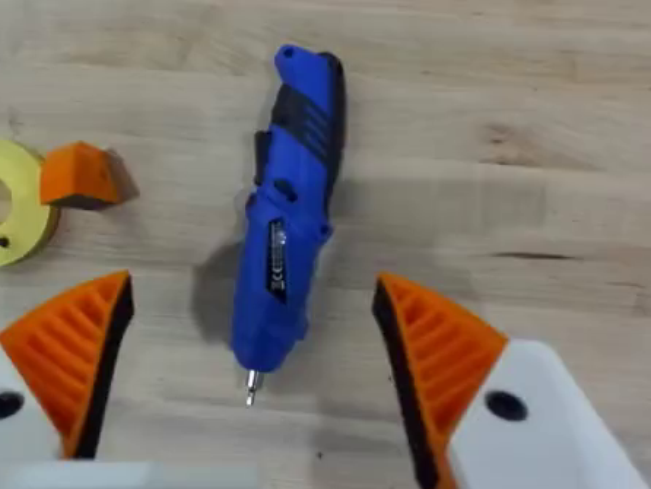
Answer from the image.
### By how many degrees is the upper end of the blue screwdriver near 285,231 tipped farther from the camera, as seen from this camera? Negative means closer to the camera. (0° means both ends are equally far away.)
3

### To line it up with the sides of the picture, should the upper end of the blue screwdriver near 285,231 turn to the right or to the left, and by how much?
Turn it 12° left.

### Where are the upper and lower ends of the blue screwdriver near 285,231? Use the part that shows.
323,50 and 249,405

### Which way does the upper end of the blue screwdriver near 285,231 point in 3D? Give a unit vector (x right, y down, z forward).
[0.20, -0.98, 0.03]

